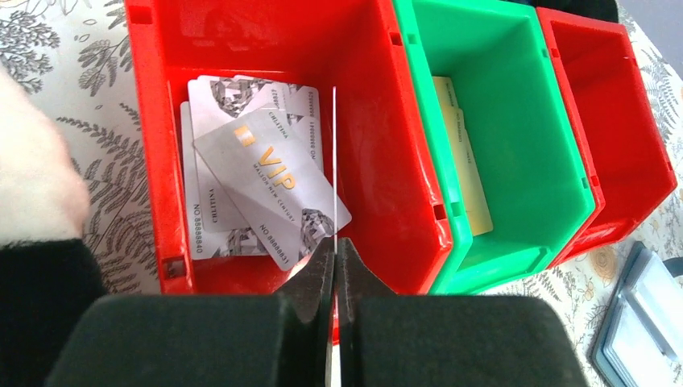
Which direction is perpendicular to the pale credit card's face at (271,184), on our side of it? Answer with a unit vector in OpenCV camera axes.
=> x=0.41, y=-0.23, z=-0.88
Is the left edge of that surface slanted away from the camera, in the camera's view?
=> No.
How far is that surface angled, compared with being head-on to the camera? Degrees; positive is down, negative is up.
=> -15
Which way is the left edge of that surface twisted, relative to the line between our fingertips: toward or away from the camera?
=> Toward.
